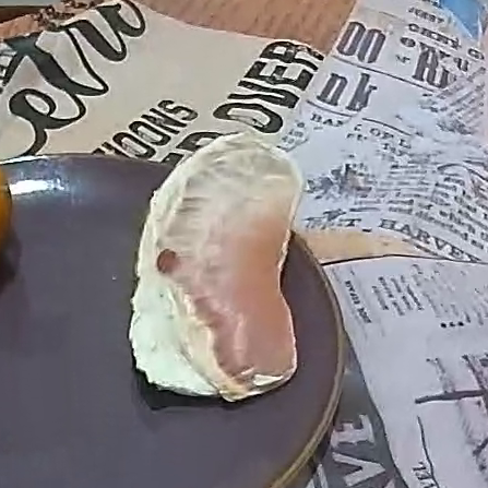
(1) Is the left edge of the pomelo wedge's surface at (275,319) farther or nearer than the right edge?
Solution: nearer
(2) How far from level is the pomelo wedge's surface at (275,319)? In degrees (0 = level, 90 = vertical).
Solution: 18 degrees
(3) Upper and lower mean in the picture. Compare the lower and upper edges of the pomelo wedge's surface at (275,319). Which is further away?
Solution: the upper edge
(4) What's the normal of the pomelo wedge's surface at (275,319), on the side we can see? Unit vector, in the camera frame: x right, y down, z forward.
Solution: (0.15, -0.64, -0.75)
